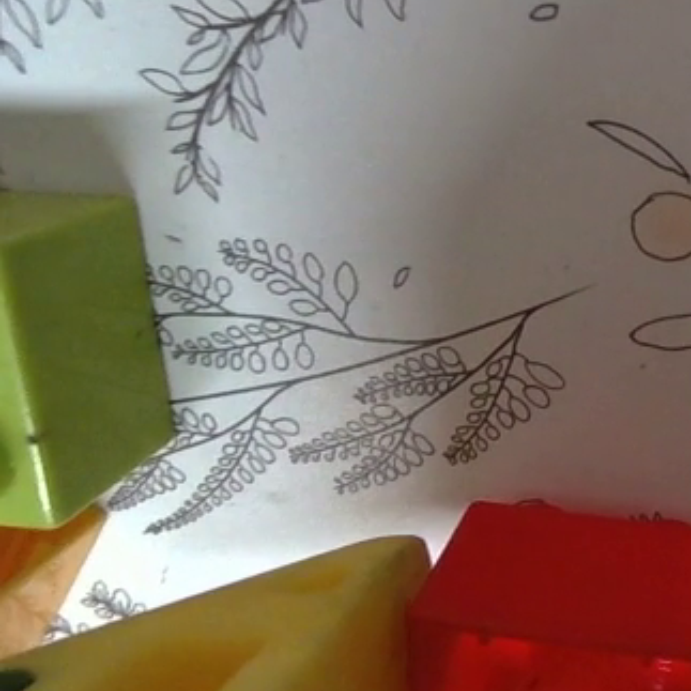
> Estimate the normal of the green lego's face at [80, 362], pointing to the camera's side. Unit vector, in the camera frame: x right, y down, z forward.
x=0.82, y=0.17, z=-0.55
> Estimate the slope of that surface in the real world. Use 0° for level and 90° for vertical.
81 deg
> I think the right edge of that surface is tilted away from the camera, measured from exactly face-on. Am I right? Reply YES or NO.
YES
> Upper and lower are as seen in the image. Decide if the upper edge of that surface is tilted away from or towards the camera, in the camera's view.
Towards the camera
